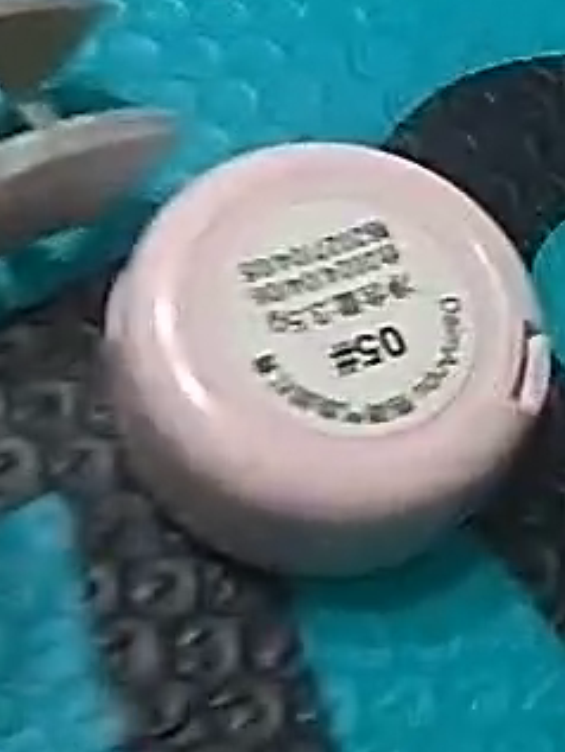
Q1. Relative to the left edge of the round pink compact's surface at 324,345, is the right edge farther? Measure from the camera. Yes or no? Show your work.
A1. Normal (right, down, forward): x=0.17, y=-0.43, z=-0.89
Result: yes

